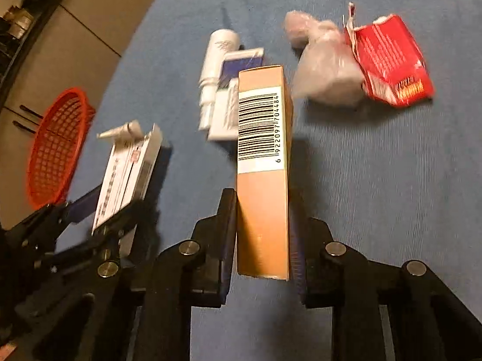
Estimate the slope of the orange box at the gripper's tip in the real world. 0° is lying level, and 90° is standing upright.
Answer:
0°
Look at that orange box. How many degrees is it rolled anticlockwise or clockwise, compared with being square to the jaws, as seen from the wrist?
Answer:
clockwise by 2°
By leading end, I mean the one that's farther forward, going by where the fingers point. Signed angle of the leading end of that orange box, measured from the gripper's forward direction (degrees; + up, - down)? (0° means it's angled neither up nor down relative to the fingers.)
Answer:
51
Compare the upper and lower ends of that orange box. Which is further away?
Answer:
upper
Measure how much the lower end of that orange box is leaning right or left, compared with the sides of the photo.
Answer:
left by 1°
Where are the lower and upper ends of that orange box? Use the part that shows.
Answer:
x=261, y=279 and x=265, y=65
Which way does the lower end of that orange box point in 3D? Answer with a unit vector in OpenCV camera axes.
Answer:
(-0.04, 0.98, -0.21)
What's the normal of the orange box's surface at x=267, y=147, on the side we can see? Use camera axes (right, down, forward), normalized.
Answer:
(-0.39, -0.20, -0.90)
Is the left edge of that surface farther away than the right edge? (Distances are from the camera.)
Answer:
yes
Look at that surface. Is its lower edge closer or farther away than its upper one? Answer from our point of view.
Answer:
closer
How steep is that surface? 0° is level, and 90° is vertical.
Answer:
1°
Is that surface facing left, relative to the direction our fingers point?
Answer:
yes
